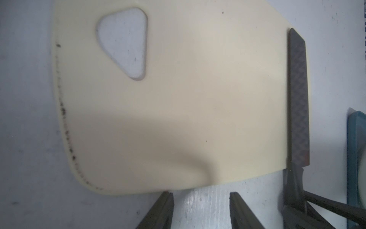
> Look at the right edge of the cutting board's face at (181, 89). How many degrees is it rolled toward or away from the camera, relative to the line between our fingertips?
Away by 27°
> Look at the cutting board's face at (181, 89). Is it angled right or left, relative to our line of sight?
Right
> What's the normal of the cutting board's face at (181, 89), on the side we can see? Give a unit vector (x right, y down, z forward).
x=0.43, y=-0.05, z=-0.90
